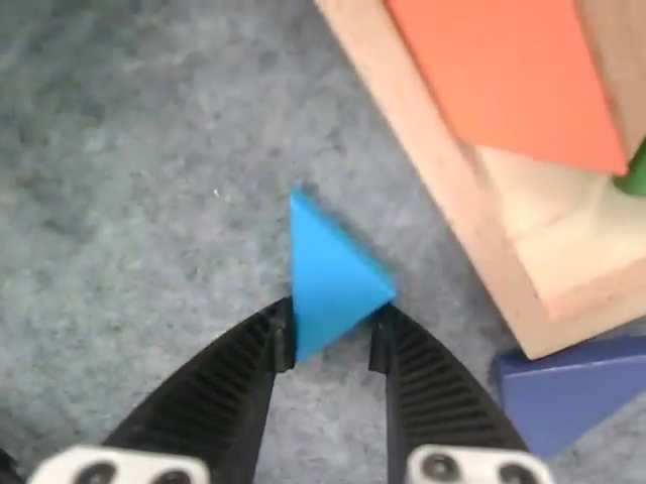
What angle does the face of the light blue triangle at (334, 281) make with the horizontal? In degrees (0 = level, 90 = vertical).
5°
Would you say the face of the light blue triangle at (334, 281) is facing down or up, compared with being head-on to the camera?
down
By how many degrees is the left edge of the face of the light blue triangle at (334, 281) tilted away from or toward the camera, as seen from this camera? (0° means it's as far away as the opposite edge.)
away from the camera by 3°
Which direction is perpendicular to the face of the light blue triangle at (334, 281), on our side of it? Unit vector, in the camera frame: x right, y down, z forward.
x=-0.07, y=0.44, z=-0.89
